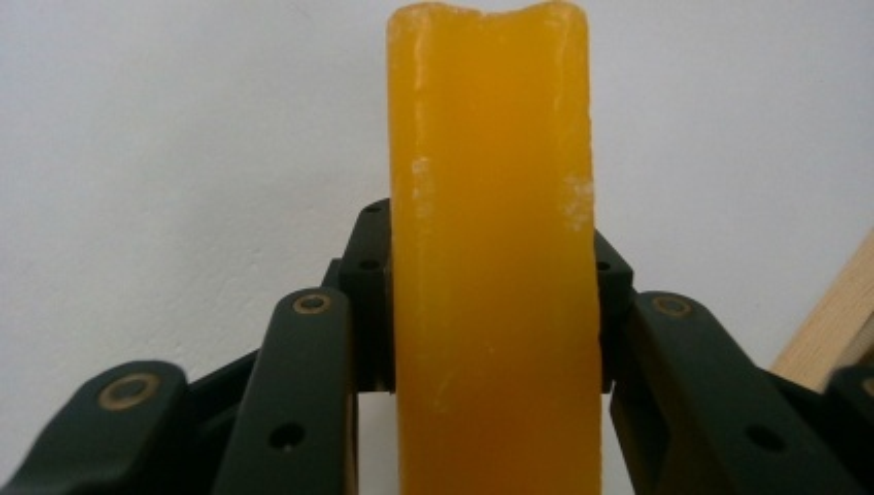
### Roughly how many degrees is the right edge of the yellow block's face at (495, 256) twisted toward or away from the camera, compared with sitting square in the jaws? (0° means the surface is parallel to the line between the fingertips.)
away by 2 degrees

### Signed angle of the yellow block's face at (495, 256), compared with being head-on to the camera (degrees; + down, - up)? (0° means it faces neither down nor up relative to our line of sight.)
3

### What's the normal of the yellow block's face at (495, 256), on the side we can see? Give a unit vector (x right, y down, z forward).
[0.03, 0.03, -1.00]

